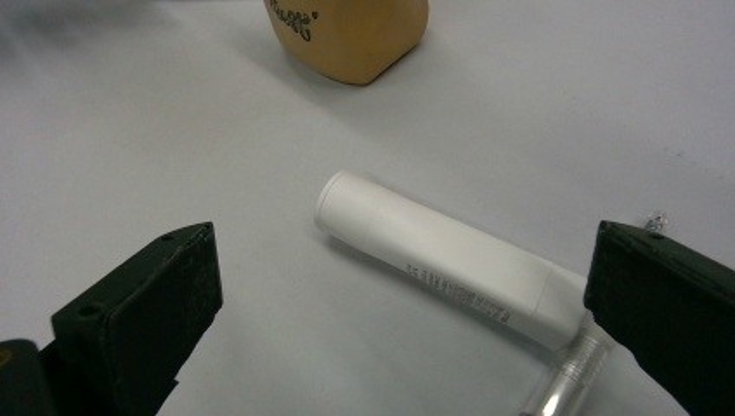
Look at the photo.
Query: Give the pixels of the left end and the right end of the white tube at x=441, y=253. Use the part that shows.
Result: x=322, y=193 and x=581, y=323
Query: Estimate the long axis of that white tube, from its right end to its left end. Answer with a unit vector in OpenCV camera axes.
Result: [-0.84, -0.42, 0.34]
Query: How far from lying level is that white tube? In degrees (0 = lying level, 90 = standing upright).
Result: 2°
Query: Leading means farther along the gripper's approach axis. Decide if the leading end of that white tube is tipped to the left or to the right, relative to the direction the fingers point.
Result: To the left
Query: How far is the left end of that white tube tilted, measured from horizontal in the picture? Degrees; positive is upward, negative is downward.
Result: 27
